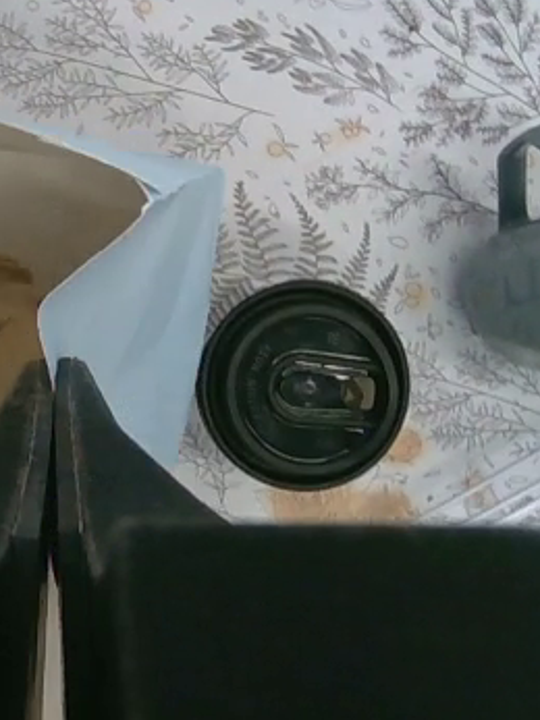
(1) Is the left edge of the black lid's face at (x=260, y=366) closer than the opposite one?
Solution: yep
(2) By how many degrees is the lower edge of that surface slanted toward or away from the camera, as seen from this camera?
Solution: 3 degrees away
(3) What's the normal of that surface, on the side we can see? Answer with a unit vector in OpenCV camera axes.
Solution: x=0.25, y=0.04, z=-0.97
